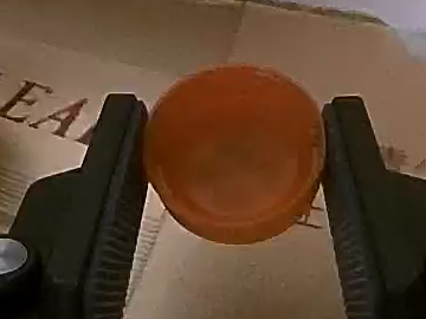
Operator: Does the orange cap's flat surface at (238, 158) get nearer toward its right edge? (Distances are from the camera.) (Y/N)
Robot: Y
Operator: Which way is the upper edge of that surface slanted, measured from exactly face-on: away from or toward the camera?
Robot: Away from the camera
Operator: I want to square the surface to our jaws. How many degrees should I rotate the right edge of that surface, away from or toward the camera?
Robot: Turn it 12 deg away from the camera
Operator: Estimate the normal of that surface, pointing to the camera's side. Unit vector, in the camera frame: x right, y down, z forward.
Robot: [-0.24, -0.21, -0.95]
